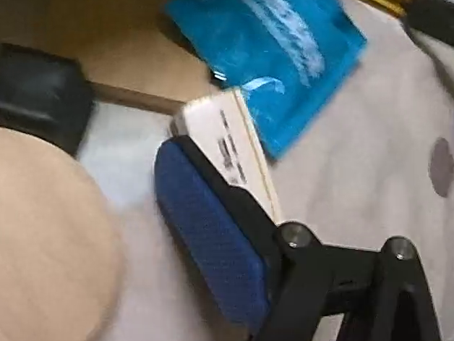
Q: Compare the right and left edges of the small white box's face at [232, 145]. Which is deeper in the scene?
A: the right edge
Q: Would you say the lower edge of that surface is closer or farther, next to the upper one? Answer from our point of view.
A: closer
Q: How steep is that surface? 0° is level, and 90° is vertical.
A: 2 deg
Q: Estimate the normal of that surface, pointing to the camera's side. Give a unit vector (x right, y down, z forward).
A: [0.45, -0.25, -0.86]
